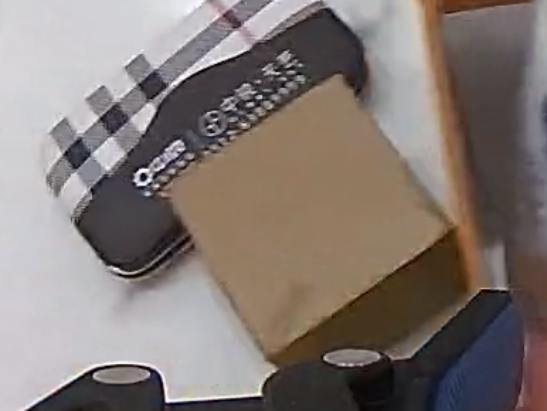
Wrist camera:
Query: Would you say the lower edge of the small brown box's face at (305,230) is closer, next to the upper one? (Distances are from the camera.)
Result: Yep.
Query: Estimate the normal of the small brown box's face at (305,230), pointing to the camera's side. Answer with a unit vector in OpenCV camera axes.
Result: [-0.27, -0.40, -0.87]
